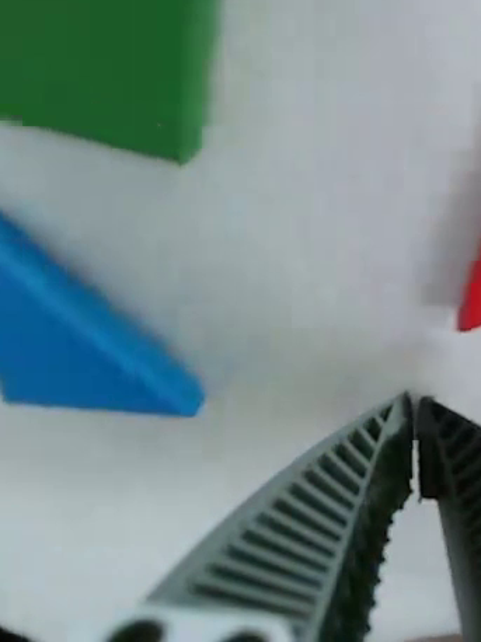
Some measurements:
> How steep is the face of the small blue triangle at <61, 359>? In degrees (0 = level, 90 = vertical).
3 degrees
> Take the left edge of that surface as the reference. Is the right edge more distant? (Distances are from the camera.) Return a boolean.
false
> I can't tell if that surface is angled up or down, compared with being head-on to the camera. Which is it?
down
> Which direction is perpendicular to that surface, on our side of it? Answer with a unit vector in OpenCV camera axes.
x=-0.29, y=0.44, z=-0.85
